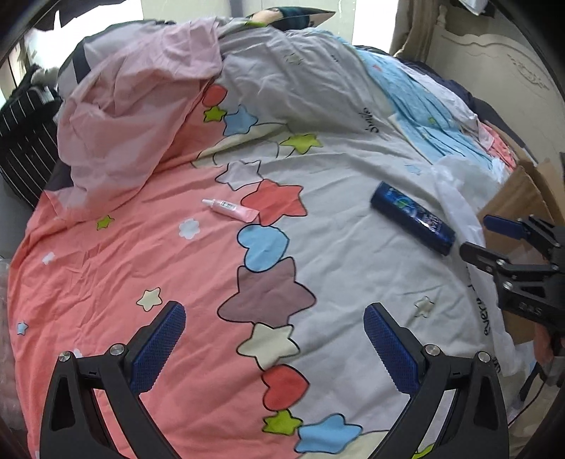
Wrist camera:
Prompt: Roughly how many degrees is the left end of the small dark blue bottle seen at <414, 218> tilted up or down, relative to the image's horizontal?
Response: 37° up

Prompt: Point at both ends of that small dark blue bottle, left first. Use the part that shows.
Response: <375, 191> and <452, 248>

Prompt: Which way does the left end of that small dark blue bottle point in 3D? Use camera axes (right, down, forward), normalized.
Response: x=-0.78, y=-0.54, z=0.32

